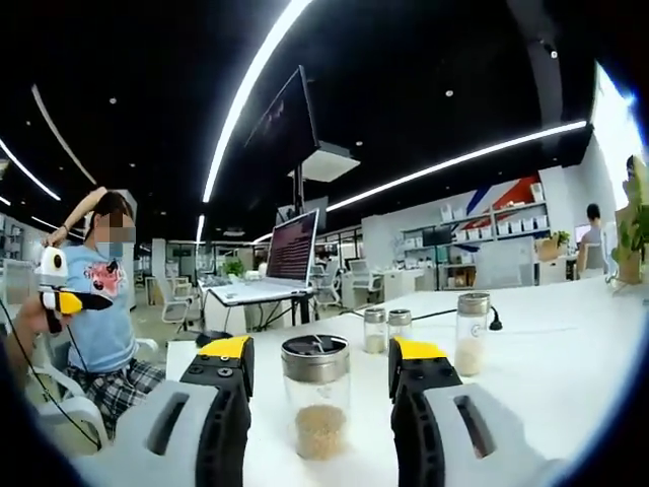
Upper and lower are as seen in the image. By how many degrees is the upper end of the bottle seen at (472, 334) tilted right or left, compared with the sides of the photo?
7 deg right
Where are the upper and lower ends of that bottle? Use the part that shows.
(475, 292) and (465, 376)
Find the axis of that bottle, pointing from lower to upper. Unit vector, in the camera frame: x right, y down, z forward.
x=-0.06, y=-1.00, z=0.07
